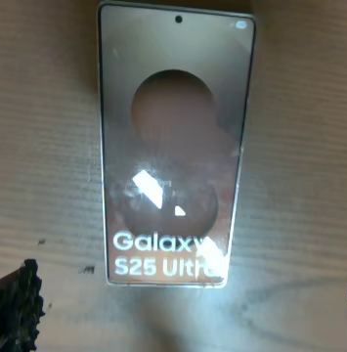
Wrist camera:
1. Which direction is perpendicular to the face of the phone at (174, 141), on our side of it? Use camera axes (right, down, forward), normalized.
[0.00, 0.35, -0.94]
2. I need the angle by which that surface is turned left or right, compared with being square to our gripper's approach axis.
6 degrees right
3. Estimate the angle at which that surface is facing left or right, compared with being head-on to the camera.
0 degrees
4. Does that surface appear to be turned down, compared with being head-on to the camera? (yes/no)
yes
